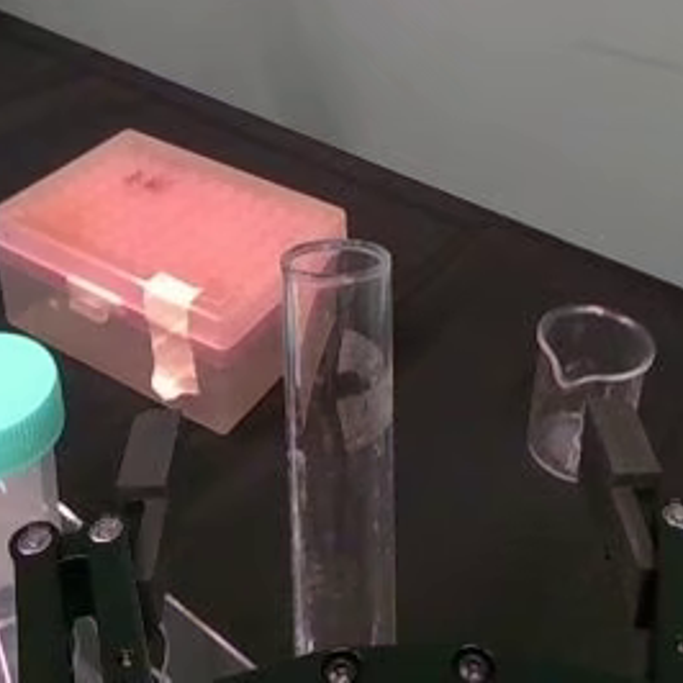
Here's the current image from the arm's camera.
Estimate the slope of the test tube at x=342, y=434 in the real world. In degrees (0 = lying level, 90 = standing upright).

73°

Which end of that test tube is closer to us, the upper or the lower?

upper

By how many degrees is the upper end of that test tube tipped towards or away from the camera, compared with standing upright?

away by 17°

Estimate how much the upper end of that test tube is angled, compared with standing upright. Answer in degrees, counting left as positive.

4

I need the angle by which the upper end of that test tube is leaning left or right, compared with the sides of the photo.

left by 2°

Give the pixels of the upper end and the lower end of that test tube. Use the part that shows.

x=336, y=240 and x=349, y=651

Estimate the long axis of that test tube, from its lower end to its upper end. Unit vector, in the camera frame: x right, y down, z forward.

x=-0.03, y=-0.90, z=-0.44

